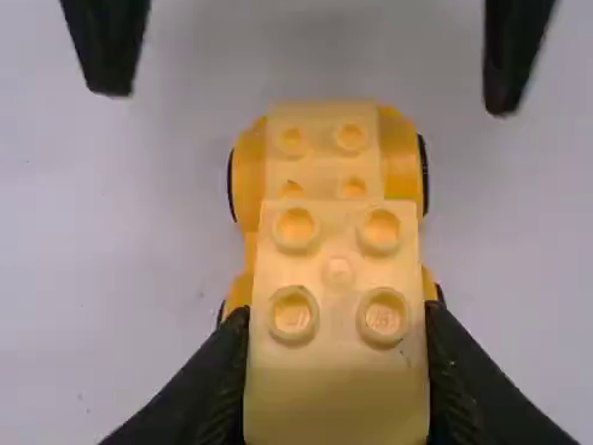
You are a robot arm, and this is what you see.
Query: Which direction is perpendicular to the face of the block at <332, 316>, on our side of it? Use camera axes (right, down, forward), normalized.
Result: [-0.09, -0.37, -0.93]
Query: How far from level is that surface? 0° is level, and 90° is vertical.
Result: 4°
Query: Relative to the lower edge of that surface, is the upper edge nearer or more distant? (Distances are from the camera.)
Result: More distant
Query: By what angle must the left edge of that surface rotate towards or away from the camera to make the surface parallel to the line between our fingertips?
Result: 0°
